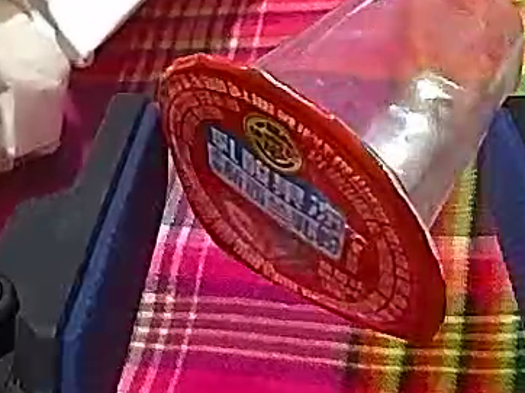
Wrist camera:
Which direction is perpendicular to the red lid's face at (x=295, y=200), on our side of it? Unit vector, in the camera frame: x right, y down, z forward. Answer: (-0.62, 0.59, -0.52)
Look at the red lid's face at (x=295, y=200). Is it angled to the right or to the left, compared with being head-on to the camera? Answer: left
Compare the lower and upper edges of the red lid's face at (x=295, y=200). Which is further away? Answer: lower
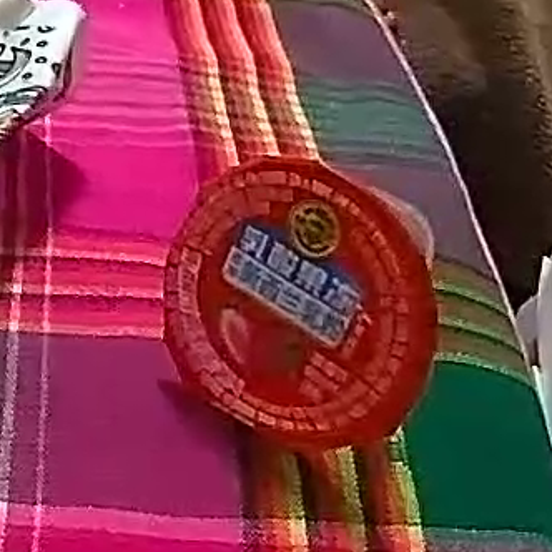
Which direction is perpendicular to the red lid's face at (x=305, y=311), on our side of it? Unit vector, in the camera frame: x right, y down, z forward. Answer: (-0.39, 0.21, -0.90)
